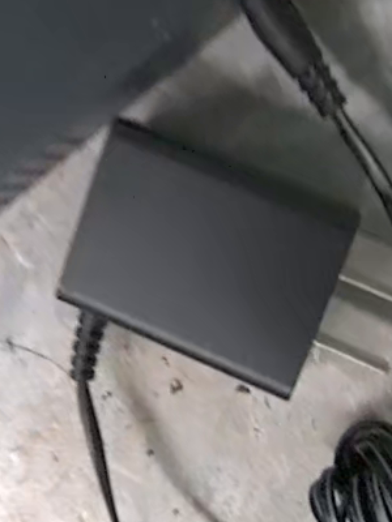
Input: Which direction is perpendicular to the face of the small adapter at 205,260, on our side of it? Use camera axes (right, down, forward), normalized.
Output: x=-0.15, y=0.11, z=-0.98
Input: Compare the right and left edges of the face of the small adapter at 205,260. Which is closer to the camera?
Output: right
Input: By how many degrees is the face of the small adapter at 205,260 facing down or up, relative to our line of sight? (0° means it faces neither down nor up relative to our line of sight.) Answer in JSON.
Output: {"direction": "down", "degrees": 7}
